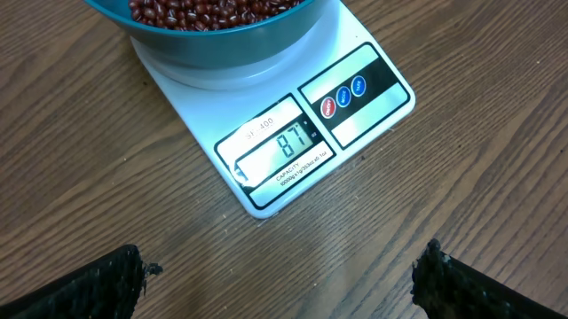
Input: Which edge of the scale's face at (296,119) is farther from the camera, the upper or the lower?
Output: Upper.
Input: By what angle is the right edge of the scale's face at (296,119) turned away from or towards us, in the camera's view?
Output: Away by 7°.
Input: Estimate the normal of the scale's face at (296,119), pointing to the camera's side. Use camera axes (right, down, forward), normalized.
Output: (0.08, -0.13, -0.99)
